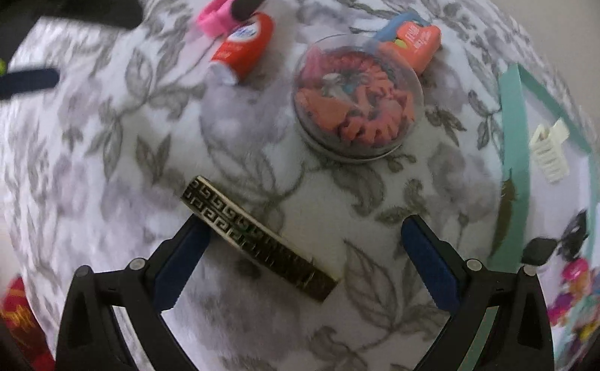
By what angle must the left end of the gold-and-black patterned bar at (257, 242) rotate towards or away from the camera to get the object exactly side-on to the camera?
turn it 5 degrees towards the camera

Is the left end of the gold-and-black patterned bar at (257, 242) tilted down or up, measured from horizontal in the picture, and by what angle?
37 degrees up

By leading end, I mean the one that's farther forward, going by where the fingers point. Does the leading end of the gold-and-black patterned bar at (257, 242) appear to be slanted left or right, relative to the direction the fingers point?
left

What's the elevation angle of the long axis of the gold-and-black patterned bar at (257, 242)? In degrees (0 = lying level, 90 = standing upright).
0 degrees

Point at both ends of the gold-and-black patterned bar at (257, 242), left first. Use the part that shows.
(189, 183) and (331, 292)

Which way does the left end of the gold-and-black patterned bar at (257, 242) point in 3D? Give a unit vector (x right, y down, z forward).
(-0.81, -0.58, 0.08)

